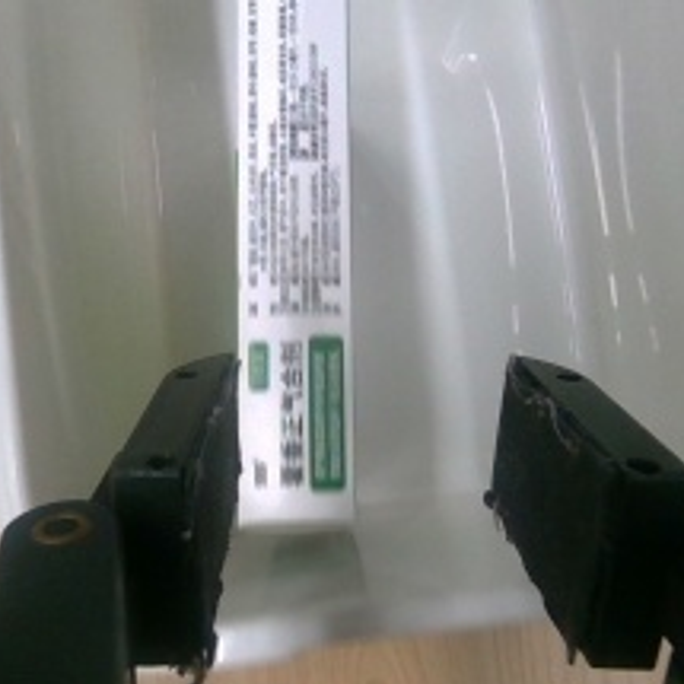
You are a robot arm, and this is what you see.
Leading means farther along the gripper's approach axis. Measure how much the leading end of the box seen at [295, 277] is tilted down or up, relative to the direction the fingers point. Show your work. Ends: upper [288, 1]; lower [302, 526]
Axis, lower to upper (right, down, forward): [-0.03, -0.99, 0.13]
Fingers: [-0.06, -0.25, 0.97]
Result: Up by 68 degrees.
